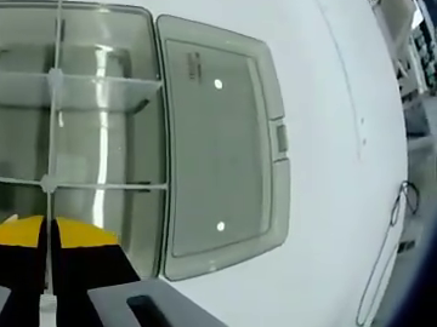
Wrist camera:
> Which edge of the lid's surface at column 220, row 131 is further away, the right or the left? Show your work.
Normal (right, down, forward): [0.62, -0.05, -0.78]
Result: The right edge.
